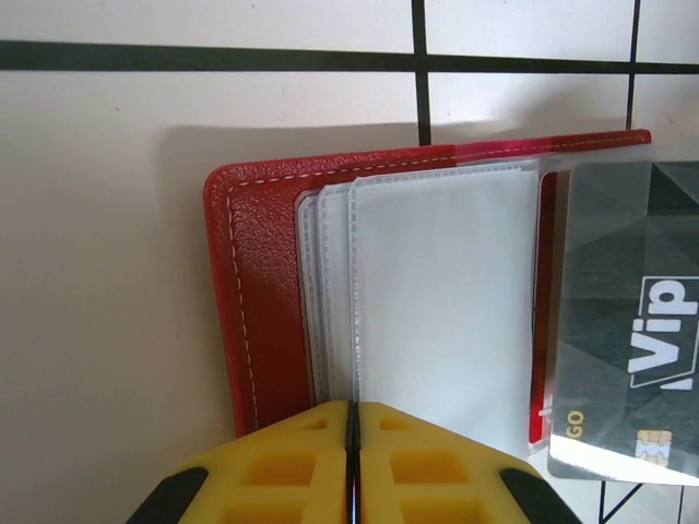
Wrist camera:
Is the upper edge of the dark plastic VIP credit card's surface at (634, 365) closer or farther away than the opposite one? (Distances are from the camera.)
Closer
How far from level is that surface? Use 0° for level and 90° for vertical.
49°
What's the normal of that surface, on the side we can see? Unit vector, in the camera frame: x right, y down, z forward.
x=-0.26, y=0.25, z=-0.93
